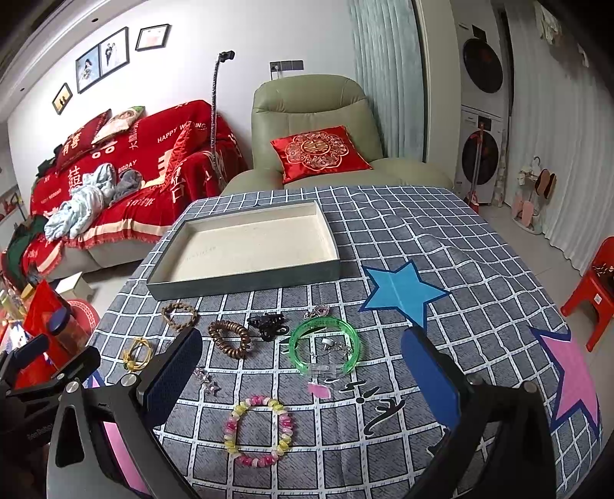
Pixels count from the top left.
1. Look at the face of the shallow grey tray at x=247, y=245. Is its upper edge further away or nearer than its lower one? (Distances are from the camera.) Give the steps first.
Normal (right, down, forward): x=-0.07, y=-0.82, z=-0.57
Result: further away
